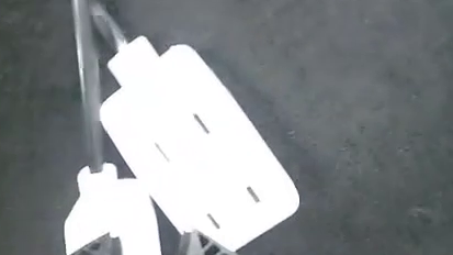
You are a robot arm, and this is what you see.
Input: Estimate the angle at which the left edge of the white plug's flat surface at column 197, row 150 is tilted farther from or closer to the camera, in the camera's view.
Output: 0 degrees.
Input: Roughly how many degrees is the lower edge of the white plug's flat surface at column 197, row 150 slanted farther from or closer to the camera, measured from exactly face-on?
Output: 17 degrees farther.
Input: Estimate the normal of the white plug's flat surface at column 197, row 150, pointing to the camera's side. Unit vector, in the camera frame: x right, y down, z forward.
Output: [0.05, 0.25, -0.97]
